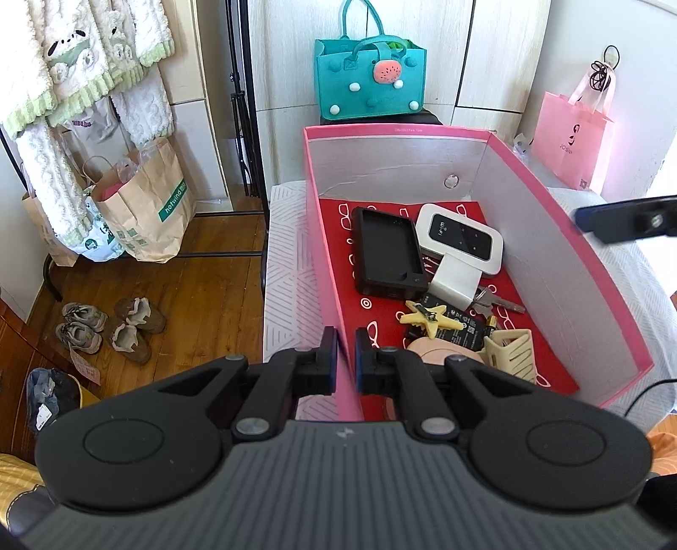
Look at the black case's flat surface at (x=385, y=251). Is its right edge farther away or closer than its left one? Farther away
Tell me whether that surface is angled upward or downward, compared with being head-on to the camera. Up
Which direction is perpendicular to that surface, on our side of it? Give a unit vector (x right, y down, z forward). x=0.25, y=-0.55, z=-0.80
